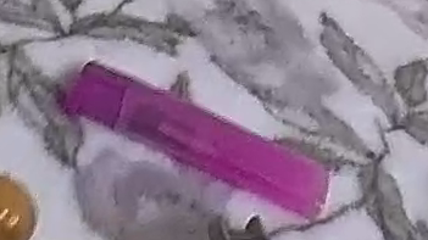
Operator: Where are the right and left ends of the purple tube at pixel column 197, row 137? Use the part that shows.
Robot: column 325, row 201 and column 66, row 81
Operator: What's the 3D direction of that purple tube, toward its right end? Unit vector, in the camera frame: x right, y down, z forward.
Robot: x=0.90, y=0.42, z=0.15
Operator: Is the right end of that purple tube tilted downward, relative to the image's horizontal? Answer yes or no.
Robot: yes
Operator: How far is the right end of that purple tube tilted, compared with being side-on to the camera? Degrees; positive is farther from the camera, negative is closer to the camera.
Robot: 8
